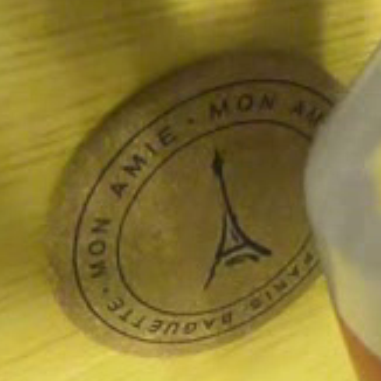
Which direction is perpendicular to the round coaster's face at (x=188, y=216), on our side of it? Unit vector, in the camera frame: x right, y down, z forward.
(0.44, 0.51, -0.74)
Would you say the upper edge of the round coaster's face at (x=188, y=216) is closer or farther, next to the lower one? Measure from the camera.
Closer
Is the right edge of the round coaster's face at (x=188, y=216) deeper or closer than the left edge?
Deeper
